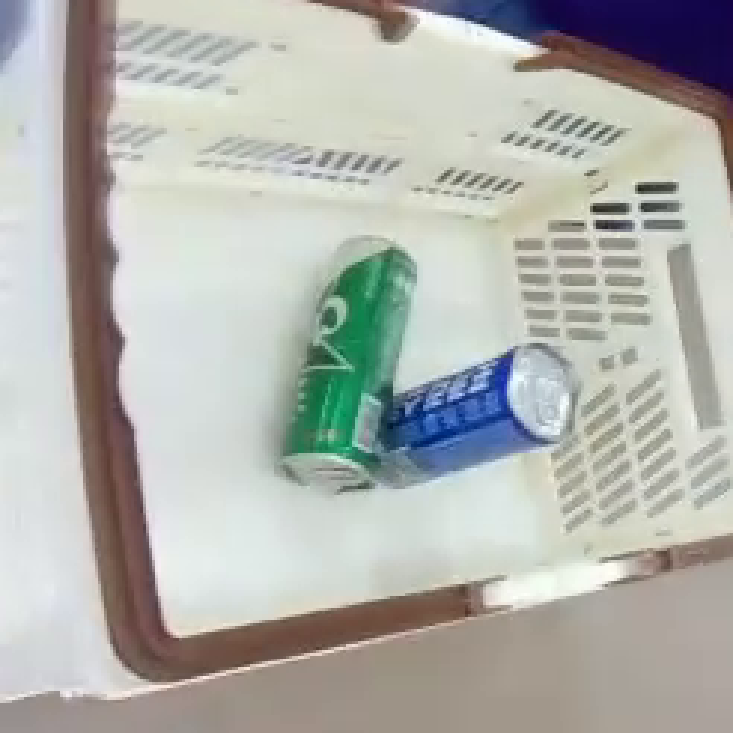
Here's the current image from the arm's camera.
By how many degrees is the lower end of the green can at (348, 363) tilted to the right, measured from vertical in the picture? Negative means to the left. -13
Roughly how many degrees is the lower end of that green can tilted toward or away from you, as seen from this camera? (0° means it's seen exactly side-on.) Toward me by 25°.
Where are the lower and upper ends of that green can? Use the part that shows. (320, 489) and (380, 238)
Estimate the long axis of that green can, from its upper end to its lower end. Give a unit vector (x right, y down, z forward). x=-0.20, y=0.88, z=-0.42
